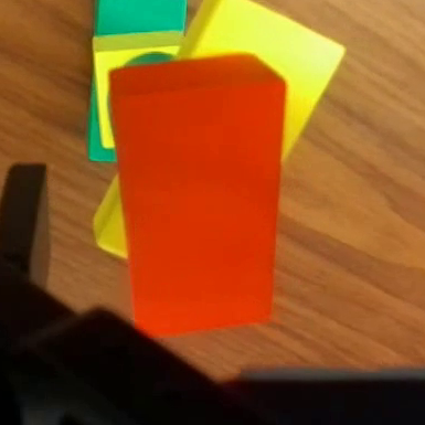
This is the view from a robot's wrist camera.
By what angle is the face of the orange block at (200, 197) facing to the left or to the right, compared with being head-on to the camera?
Right by 14 degrees
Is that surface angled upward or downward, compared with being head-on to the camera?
Down
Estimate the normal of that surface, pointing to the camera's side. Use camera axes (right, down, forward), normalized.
x=0.21, y=0.54, z=-0.81
